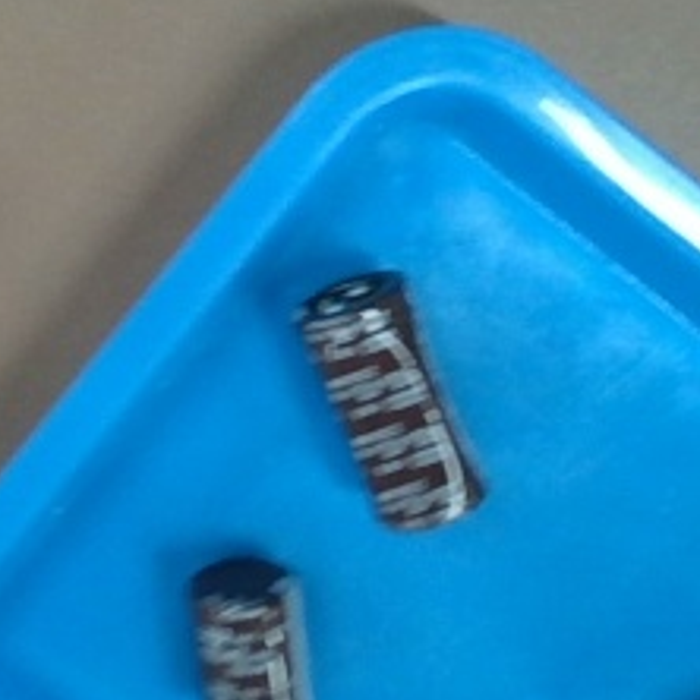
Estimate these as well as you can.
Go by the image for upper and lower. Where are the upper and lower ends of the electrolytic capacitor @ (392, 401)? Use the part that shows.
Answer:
(349, 279) and (436, 526)
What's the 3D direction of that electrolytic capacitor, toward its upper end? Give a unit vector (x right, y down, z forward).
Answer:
(-0.31, -0.89, -0.32)
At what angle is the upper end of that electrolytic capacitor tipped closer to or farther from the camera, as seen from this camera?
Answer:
22° closer.
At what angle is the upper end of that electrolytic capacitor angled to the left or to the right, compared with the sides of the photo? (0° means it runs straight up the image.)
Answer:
19° left.
